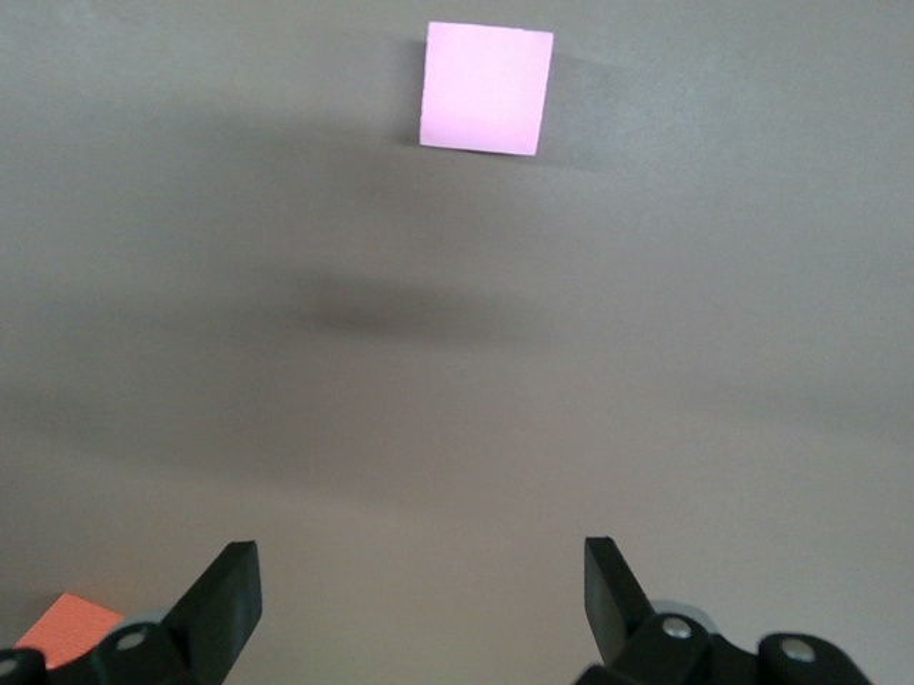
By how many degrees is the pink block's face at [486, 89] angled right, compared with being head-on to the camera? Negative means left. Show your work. Normal (right, down, forward): x=-0.09, y=0.32, z=-0.94
Result: -2
